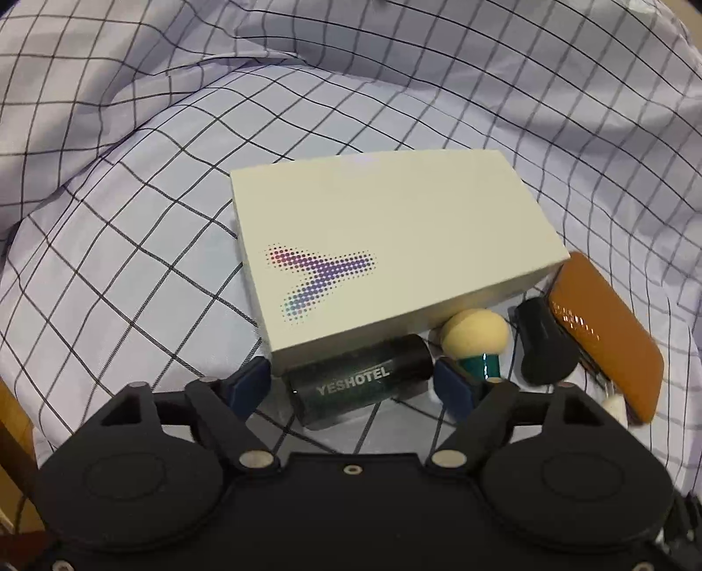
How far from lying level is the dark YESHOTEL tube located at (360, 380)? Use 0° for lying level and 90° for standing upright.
4°
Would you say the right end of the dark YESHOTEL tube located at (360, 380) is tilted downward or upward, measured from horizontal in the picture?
upward
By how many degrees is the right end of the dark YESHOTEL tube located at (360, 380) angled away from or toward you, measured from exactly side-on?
away from me by 16°
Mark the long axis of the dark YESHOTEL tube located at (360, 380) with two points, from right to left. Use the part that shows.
(429, 352) and (290, 405)
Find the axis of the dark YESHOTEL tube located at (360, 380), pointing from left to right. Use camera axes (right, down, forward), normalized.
[0.91, -0.26, 0.32]
